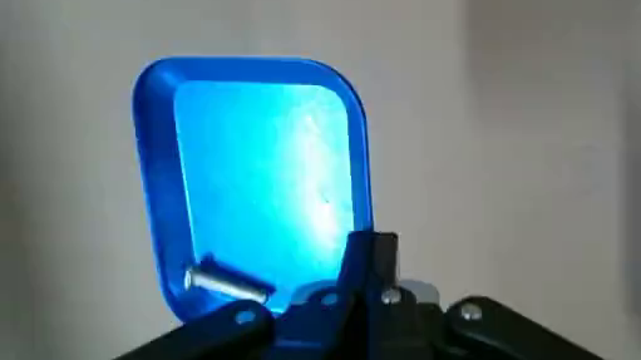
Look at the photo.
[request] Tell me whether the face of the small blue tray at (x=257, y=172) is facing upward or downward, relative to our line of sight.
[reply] downward
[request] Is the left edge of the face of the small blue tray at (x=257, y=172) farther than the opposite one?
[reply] yes
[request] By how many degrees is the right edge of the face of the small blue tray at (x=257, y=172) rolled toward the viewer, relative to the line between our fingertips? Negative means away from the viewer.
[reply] 12
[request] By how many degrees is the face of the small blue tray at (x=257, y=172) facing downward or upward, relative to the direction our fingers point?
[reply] 5° downward
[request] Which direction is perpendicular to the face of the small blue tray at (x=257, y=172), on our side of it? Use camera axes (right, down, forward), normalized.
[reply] (-0.36, 0.38, -0.85)
